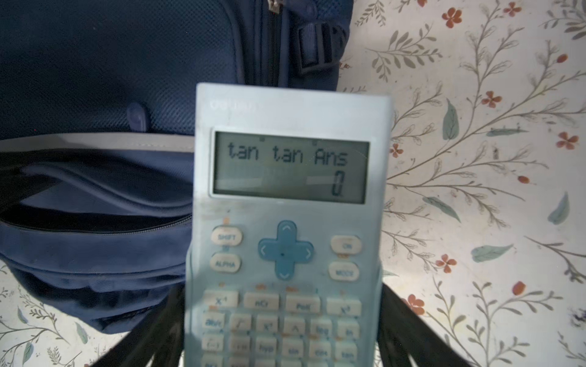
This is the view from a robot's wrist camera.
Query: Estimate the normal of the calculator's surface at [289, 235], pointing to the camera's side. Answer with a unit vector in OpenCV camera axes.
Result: [0.05, 0.05, -1.00]
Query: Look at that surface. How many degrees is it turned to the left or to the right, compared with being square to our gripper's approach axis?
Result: 1 degree left.
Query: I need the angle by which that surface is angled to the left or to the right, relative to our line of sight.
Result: 2 degrees right.
